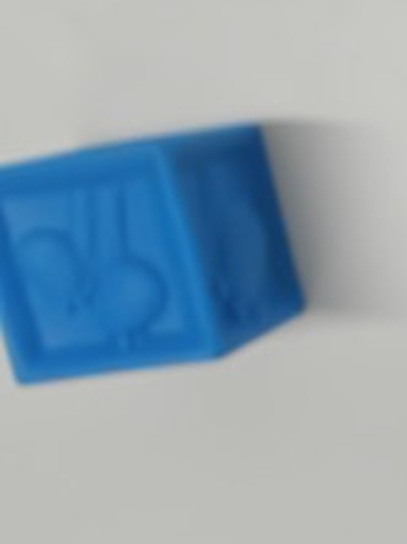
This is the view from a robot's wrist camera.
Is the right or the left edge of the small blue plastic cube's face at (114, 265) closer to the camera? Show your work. Normal (right, down, forward): (-0.46, 0.19, -0.87)
Result: Right.
